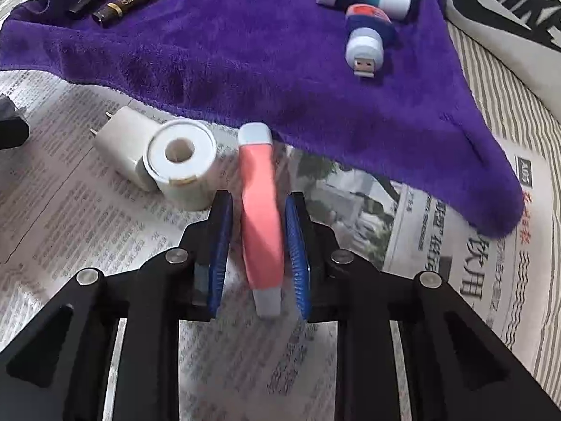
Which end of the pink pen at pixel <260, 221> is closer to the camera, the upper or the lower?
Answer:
Lower
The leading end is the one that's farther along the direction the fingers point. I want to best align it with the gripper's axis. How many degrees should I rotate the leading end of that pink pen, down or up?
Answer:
Turn it 40 degrees down
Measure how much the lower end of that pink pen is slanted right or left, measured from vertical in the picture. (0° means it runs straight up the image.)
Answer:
5 degrees right
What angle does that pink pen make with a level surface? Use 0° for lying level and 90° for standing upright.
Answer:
3 degrees
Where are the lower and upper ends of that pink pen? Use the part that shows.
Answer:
<268, 318> and <252, 123>
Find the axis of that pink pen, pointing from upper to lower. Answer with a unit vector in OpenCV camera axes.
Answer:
x=0.10, y=0.95, z=-0.31
